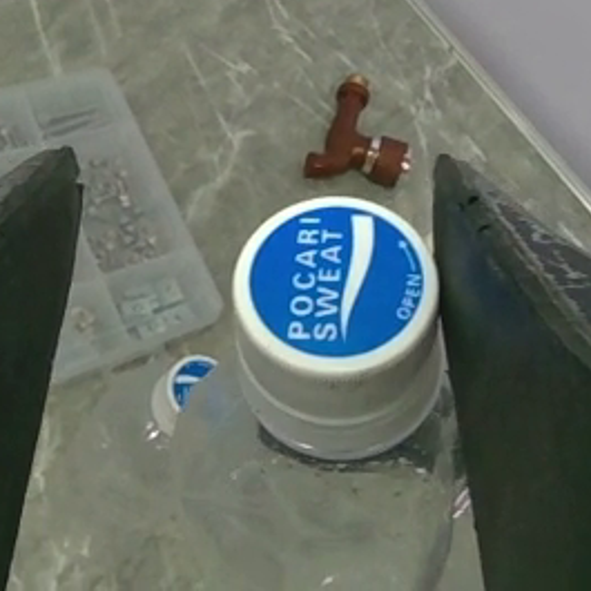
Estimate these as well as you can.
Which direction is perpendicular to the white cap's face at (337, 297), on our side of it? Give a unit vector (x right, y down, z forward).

(-0.10, -0.42, -0.90)

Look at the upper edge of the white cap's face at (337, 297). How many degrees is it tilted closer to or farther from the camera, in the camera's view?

farther by 25°

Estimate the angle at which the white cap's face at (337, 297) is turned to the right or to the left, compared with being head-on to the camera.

left by 4°

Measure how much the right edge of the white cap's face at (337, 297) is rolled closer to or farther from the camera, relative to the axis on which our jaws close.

closer by 6°

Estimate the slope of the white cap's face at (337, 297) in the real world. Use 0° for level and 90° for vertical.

26°

